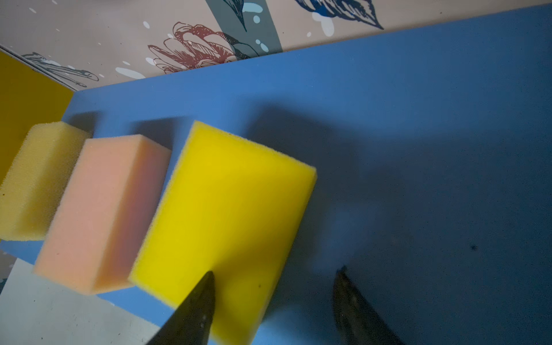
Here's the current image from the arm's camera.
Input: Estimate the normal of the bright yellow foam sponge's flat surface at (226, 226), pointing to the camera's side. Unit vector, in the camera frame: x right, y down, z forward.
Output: (-0.20, -0.23, -0.95)
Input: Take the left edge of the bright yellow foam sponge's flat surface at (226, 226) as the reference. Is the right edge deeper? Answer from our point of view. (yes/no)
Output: no
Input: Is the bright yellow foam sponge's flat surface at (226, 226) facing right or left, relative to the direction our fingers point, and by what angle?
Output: 16° left
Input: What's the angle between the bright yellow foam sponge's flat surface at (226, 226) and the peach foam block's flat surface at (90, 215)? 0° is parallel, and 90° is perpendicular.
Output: 9°
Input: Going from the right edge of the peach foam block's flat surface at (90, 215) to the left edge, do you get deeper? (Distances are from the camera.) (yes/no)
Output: yes
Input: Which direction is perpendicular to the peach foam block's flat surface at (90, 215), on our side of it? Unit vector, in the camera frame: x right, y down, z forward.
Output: (-0.33, -0.29, -0.90)
